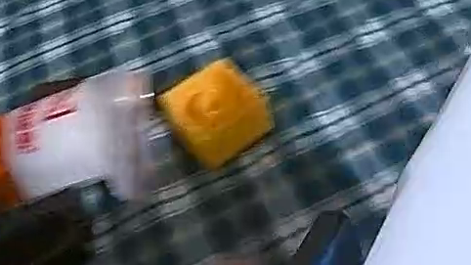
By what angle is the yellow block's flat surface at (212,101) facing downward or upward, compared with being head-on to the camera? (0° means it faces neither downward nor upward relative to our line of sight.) 37 deg up
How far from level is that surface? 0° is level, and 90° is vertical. 6 deg
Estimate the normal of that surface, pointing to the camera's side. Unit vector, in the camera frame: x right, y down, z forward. (-0.13, -0.55, -0.83)
